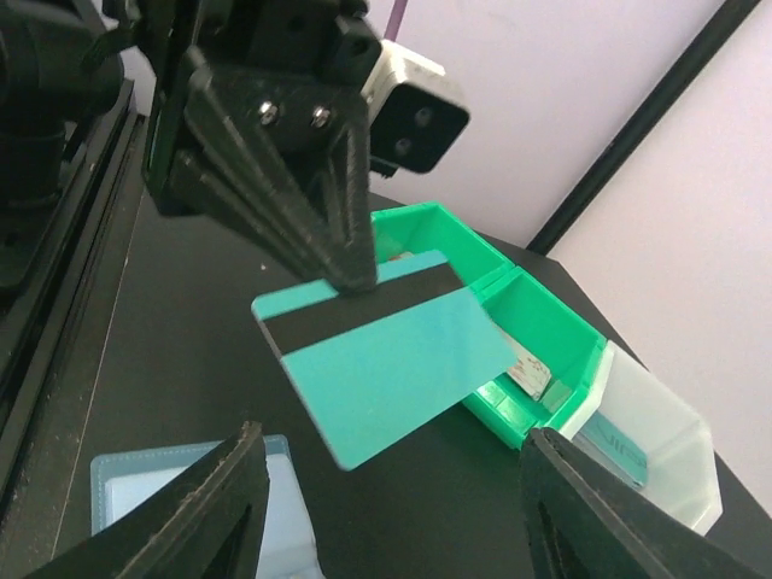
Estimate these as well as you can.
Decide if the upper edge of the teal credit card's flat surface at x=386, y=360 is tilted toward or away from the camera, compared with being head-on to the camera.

away

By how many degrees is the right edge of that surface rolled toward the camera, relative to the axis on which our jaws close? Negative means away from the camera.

-29

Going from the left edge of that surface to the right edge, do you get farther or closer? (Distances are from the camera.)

farther

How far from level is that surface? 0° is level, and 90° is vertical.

15 deg

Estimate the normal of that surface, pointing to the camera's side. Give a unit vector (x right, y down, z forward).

[0.47, -0.56, -0.69]

